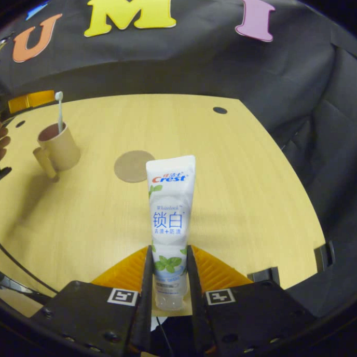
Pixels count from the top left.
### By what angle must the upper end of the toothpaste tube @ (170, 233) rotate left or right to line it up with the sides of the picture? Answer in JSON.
{"turn": "none", "degrees": 0}

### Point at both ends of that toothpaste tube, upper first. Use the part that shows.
(171, 154) and (170, 310)

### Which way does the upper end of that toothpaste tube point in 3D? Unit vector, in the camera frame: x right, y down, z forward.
(0.01, -0.99, 0.12)

